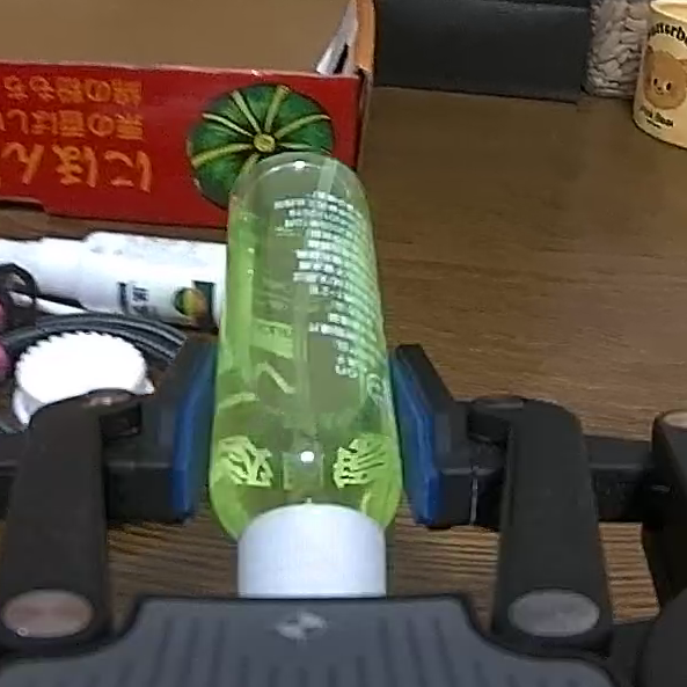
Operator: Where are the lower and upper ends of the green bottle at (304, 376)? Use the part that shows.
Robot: (305, 598) and (303, 153)
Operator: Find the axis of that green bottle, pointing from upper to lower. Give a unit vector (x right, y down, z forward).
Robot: (0.04, 0.71, -0.70)
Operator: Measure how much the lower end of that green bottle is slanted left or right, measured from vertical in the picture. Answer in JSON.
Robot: {"direction": "none", "degrees": 0}
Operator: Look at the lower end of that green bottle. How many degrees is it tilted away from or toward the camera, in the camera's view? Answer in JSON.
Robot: {"direction": "toward", "degrees": 46}
